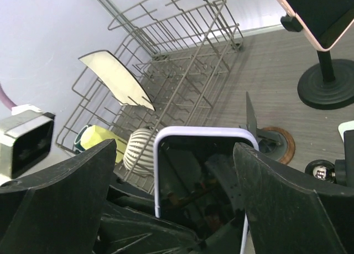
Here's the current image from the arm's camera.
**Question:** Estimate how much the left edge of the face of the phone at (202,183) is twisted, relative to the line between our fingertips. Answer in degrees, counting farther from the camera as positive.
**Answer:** 3

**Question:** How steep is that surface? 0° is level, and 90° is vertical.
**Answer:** 62 deg

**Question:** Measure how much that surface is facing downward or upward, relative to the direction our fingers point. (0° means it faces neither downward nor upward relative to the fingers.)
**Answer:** 31 deg up

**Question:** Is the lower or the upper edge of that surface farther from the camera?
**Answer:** Lower

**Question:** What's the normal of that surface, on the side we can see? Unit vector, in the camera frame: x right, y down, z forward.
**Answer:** (-0.06, 0.35, -0.93)

